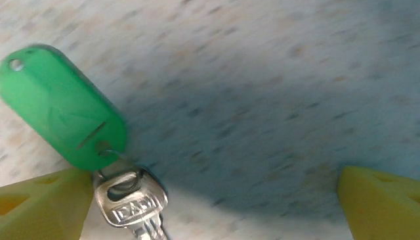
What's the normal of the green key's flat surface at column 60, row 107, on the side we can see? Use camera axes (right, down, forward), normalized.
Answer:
[0.01, 0.28, -0.96]
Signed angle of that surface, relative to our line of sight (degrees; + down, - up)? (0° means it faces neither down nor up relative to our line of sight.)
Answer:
15
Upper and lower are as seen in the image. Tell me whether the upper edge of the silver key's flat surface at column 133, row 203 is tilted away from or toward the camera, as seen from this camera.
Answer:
Toward the camera
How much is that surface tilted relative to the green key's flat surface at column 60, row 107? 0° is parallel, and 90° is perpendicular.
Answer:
2 degrees
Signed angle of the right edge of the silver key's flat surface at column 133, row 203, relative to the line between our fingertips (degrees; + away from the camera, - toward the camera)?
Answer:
0
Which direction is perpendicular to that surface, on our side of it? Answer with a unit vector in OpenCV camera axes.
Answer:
[-0.01, 0.26, -0.96]
